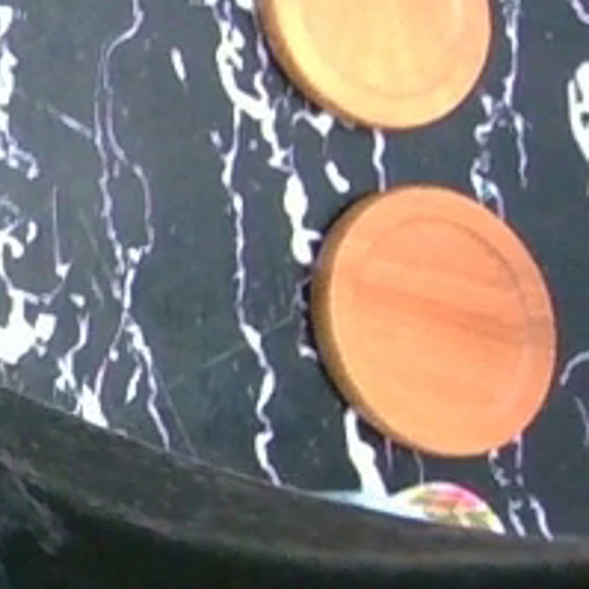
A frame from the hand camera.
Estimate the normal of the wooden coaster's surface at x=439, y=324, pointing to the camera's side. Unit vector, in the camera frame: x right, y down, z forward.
(0.71, -0.03, -0.70)
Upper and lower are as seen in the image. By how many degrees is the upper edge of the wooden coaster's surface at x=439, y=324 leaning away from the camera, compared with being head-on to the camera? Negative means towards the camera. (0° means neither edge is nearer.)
2
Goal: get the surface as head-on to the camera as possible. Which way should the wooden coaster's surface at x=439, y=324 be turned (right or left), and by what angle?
Turn it 49° left.
